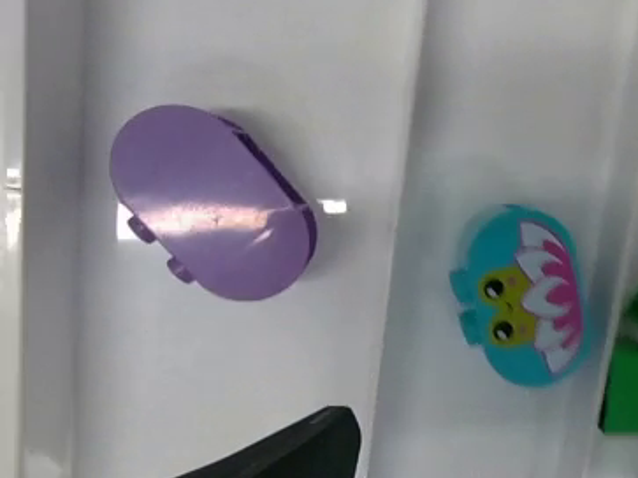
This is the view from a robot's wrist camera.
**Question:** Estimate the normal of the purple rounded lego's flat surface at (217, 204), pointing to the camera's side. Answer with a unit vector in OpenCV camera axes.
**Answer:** (-0.08, 0.09, -0.99)

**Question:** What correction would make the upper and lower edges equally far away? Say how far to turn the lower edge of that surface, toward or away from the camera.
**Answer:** Turn it toward the camera by 3 degrees

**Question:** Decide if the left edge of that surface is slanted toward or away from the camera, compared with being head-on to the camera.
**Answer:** Away

